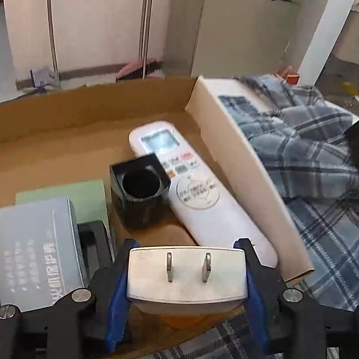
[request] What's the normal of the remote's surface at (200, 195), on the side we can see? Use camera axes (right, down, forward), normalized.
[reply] (0.12, -0.59, -0.80)
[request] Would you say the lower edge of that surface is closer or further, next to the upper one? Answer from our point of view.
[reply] closer
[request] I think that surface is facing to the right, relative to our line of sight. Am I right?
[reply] yes
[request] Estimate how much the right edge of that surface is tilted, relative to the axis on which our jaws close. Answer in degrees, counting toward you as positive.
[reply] -8
